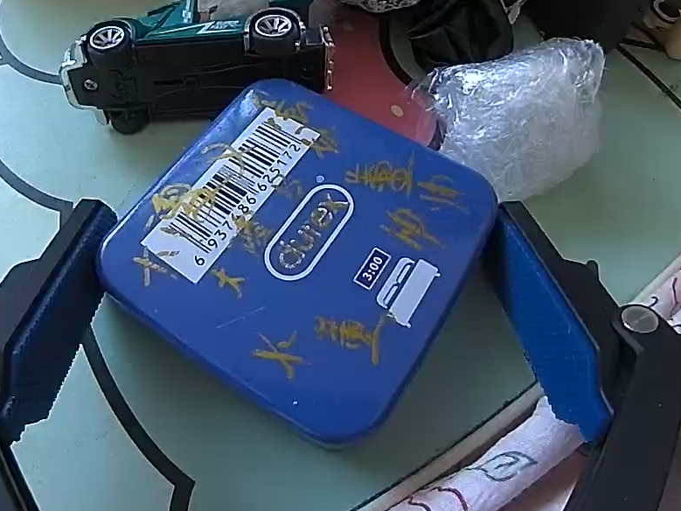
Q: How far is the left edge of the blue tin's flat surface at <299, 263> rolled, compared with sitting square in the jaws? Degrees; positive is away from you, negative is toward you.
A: 1
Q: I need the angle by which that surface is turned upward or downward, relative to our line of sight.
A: Up by 19°.
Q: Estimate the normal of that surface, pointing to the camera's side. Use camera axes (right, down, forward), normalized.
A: [0.07, -0.34, -0.94]
